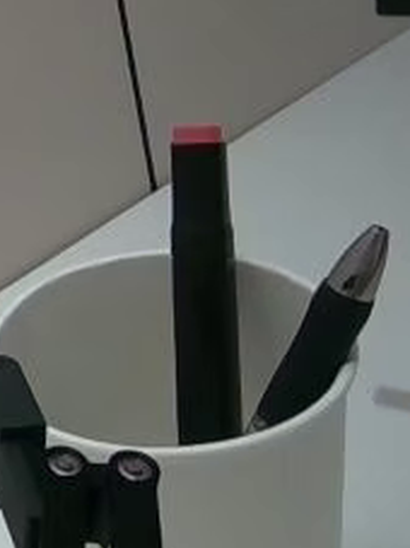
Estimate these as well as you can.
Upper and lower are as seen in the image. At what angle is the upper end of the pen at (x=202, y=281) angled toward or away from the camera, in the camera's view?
6 deg toward the camera
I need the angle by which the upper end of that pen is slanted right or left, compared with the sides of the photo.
2 deg left
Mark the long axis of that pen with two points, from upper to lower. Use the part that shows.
(x=197, y=126) and (x=207, y=445)
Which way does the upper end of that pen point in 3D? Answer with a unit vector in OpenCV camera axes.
[0.01, -1.00, -0.09]
